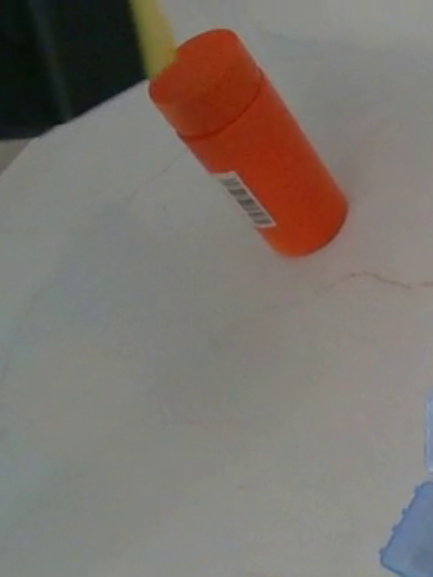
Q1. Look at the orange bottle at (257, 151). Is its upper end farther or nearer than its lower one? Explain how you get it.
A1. Ends: upper (180, 47); lower (326, 244)
Axis, lower to upper (right, down, forward): [-0.58, -0.59, -0.56]
Result: nearer

